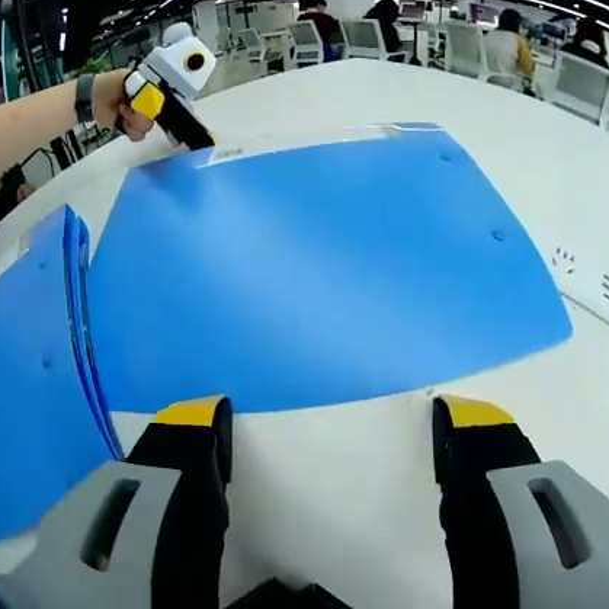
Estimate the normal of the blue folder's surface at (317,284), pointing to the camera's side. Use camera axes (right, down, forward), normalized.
[-0.13, -0.57, -0.81]
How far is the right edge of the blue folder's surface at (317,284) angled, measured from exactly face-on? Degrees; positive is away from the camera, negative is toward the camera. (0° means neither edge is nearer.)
-7
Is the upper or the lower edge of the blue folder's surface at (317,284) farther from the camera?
The upper edge.
